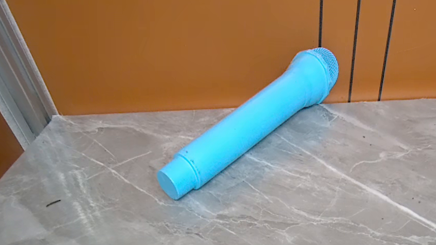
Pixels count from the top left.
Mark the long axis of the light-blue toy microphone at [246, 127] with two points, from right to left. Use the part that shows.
[335, 57] and [164, 190]
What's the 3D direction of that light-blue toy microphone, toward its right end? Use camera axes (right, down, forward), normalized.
(0.69, -0.45, 0.57)
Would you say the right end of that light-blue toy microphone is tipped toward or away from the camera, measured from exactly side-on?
away from the camera
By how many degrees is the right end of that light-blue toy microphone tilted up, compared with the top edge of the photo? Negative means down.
38
